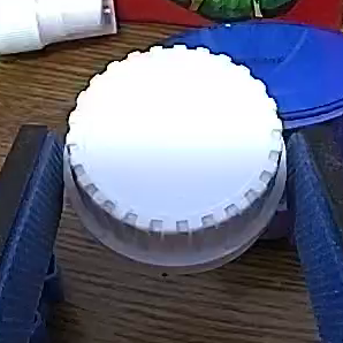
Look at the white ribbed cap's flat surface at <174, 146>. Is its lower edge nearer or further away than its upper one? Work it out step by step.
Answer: Normal (right, down, forward): (-0.03, -0.50, -0.87)
Result: Nearer
